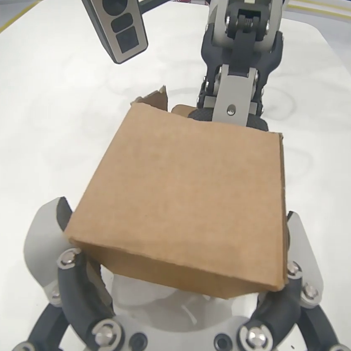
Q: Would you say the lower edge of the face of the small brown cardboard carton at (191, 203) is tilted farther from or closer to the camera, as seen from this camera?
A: Closer.
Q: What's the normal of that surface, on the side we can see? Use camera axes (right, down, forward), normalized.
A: (0.01, -0.61, -0.79)
